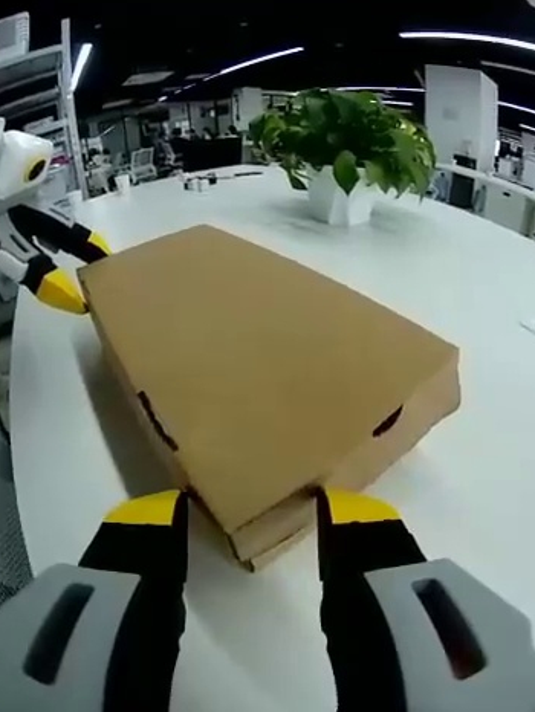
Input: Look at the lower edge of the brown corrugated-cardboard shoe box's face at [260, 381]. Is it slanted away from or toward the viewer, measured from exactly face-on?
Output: Toward the viewer.
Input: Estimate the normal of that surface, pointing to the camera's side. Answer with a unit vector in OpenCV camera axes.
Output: (-0.04, -0.75, -0.66)
